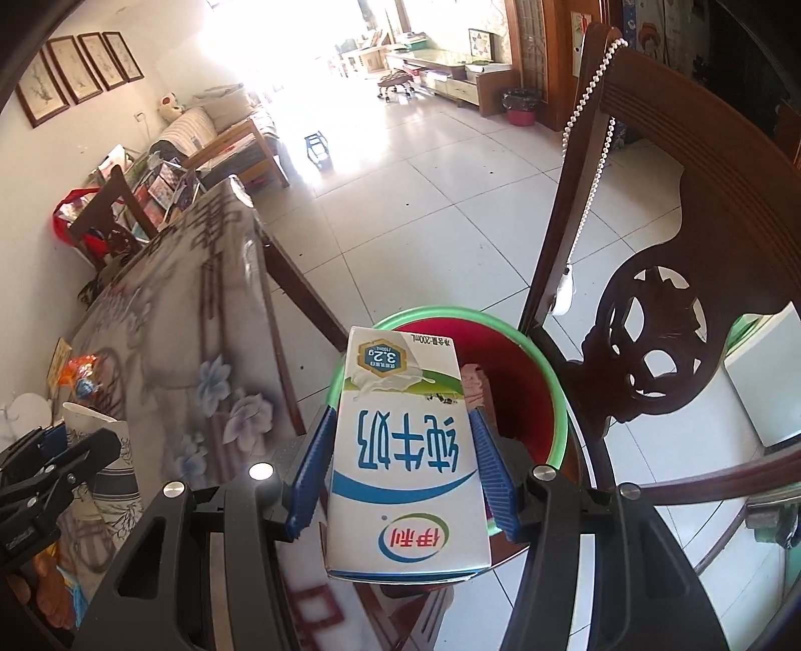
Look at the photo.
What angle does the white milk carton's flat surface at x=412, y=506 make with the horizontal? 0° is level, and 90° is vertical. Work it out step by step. Normal (right, down, forward): [0.16, -0.62, -0.77]
Up: [-0.22, -0.49, -0.84]
Result: 24 degrees
